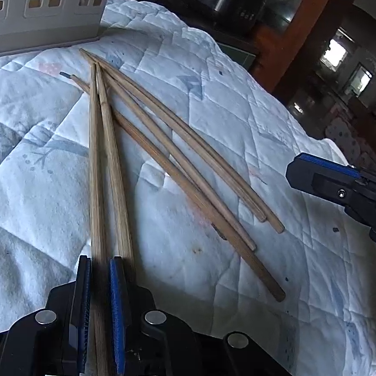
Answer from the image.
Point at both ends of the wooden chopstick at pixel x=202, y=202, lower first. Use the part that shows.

x=282, y=300 and x=112, y=111

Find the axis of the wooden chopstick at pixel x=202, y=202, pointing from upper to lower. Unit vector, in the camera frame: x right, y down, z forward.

(0.68, 0.71, -0.17)

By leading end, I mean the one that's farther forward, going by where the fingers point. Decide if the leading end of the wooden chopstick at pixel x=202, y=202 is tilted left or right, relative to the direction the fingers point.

left

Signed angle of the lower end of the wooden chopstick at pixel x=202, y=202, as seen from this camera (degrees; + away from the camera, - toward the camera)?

-6

